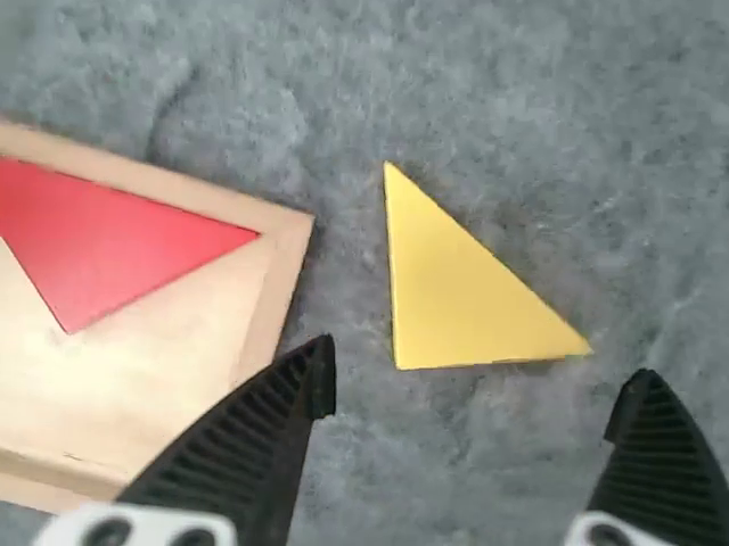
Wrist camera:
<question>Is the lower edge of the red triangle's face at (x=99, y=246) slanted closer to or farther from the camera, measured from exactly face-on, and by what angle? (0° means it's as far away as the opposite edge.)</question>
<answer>Farther from the camera by 4°</answer>
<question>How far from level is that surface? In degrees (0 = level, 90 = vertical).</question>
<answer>1°</answer>
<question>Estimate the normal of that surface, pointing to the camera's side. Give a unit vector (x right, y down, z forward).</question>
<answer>(0.03, 0.11, -0.99)</answer>
